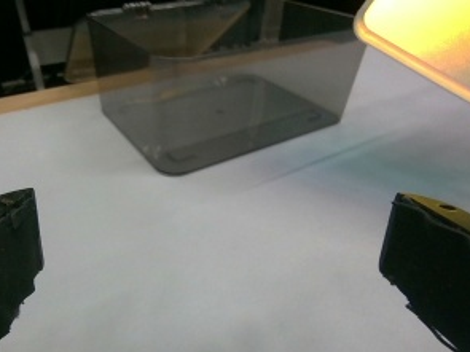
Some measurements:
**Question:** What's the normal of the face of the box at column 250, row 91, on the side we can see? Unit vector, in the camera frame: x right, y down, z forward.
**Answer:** [0.60, 0.53, -0.60]

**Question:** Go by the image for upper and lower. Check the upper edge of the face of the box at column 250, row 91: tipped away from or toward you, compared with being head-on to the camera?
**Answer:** Toward

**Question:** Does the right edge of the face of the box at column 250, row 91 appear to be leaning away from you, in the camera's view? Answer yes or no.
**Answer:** Yes

